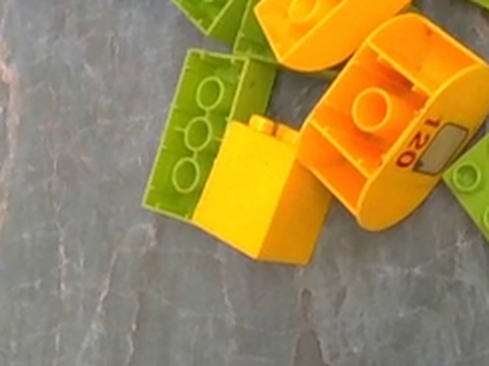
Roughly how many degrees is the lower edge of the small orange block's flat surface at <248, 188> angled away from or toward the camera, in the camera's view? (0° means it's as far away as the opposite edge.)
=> Toward the camera by 9°.
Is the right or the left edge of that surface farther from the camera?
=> The left edge.
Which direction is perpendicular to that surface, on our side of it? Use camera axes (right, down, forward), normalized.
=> (-0.61, -0.12, -0.78)
